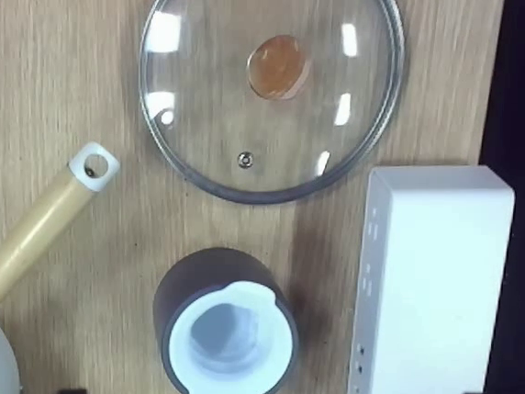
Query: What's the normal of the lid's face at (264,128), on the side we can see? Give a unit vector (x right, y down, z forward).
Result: [0.15, 0.14, -0.98]
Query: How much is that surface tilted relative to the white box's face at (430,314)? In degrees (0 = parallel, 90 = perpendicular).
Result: 2°
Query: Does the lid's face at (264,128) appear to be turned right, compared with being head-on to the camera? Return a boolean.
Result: true
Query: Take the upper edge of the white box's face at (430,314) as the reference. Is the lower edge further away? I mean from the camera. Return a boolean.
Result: true
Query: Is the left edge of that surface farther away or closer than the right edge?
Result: closer
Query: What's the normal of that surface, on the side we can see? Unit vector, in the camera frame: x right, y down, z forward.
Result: [0.11, 0.15, -0.98]
